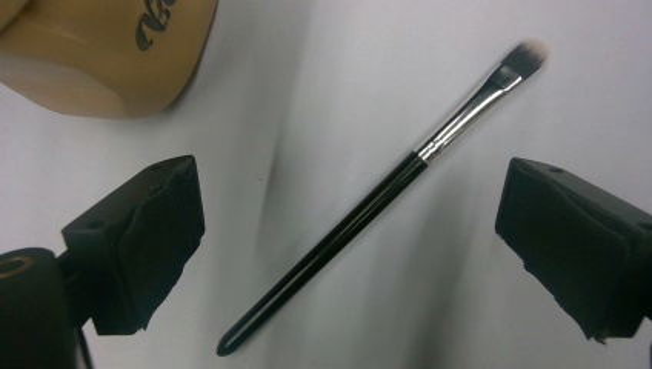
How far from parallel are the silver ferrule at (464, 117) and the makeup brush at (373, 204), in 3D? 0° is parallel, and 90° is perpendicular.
2°
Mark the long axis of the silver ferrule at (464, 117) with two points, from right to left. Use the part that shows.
(513, 71) and (421, 158)
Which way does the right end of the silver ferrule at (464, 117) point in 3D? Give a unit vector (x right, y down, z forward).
[0.70, -0.70, -0.16]
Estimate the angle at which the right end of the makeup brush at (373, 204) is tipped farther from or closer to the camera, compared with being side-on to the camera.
Closer to the camera by 6°
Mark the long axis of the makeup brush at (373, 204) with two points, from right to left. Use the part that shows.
(540, 42) and (217, 354)
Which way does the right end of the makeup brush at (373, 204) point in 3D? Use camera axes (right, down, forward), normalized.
[0.70, -0.70, -0.13]
